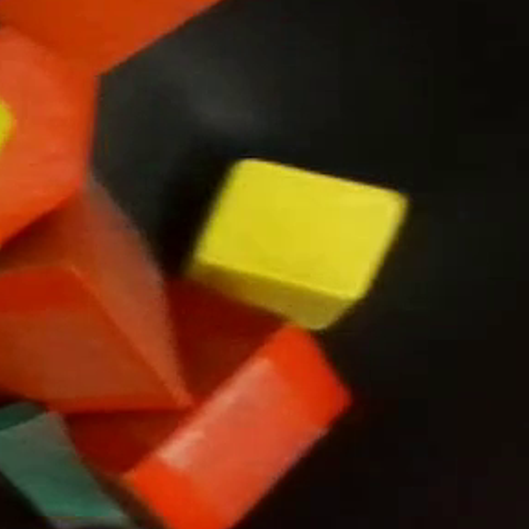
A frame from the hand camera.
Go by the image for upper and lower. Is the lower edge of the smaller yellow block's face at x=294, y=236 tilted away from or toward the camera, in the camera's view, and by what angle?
Toward the camera by 4°
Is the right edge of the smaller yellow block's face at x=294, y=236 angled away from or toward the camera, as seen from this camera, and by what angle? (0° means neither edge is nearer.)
Away from the camera by 6°
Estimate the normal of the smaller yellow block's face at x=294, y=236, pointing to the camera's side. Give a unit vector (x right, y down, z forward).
x=0.08, y=-0.05, z=-1.00
